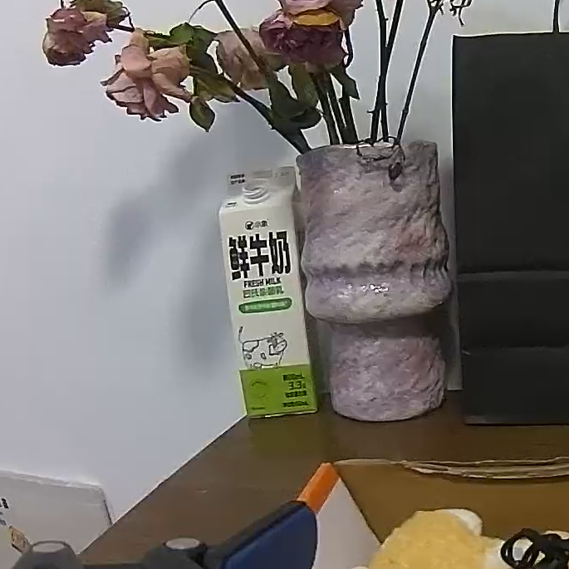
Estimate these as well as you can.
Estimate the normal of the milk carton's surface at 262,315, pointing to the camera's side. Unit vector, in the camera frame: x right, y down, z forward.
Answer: x=-0.21, y=0.12, z=-0.97
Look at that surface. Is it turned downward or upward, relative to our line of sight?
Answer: Down.
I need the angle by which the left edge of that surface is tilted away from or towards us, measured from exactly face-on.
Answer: 14° away.
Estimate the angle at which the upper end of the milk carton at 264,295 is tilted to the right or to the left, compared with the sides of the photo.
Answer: 7° left.
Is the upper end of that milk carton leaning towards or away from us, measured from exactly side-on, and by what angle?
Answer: 6° towards.
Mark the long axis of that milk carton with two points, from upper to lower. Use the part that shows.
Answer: 252,171 and 282,418
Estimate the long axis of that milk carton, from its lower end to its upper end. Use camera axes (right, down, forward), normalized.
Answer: x=-0.12, y=-0.99, z=-0.09
